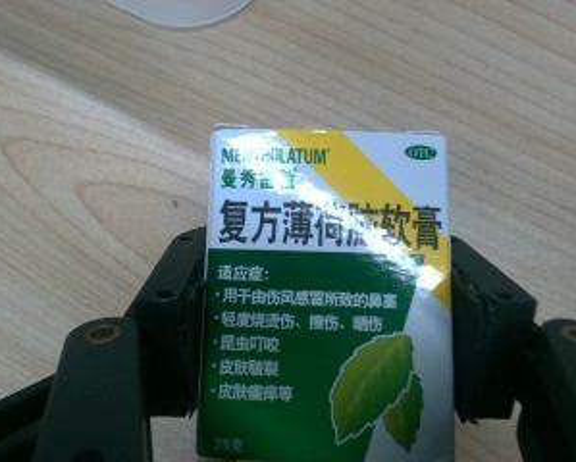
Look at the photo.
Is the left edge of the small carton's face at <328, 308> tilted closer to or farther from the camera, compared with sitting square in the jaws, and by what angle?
1° farther
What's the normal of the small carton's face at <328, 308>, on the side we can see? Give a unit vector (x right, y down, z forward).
x=0.01, y=-0.13, z=-0.99
